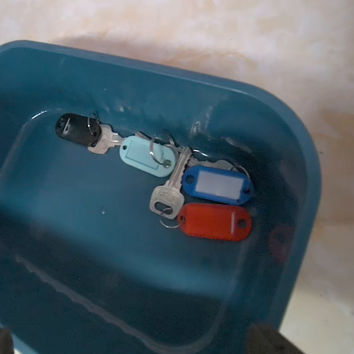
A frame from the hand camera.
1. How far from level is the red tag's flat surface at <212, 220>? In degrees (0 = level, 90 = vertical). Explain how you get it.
Normal (right, down, forward): x=-0.08, y=-0.27, z=-0.96
Up: x=-0.11, y=-0.31, z=-0.95
Result: 3 degrees
